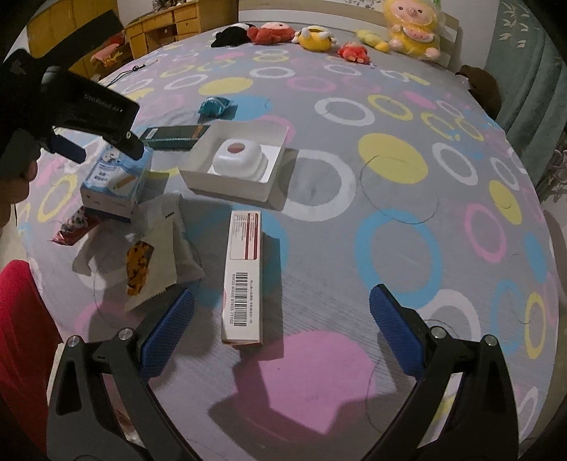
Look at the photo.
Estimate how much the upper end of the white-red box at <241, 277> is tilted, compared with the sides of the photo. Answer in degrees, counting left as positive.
-2
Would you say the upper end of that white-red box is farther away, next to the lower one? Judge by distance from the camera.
Yes
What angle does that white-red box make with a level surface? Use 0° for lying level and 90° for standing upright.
3°
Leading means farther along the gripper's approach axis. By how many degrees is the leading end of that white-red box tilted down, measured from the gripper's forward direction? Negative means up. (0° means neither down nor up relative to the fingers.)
-41
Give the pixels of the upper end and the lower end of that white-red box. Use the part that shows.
<245, 209> and <241, 344>
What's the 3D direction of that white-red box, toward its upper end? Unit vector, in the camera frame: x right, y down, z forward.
(-0.05, -0.83, 0.55)
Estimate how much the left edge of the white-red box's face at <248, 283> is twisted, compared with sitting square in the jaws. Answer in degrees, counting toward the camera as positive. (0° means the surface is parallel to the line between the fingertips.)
1
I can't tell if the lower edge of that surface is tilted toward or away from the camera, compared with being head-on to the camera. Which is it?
Toward
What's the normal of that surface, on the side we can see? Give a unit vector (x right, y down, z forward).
(0.01, -0.55, -0.83)
